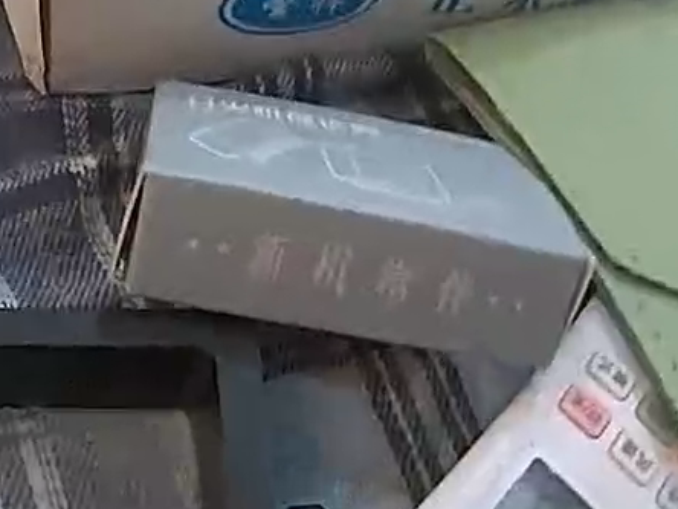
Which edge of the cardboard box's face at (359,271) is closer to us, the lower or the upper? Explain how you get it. Normal (right, down, forward): [0.13, 0.41, -0.90]
Result: upper
